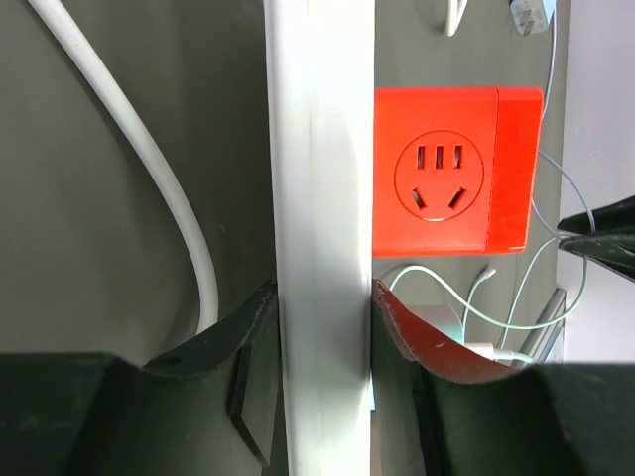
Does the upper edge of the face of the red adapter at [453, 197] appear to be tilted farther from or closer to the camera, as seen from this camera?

Closer

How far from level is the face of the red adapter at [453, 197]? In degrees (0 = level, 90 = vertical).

44 degrees

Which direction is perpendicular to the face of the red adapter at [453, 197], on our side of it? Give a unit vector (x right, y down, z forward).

x=0.03, y=0.23, z=-0.97

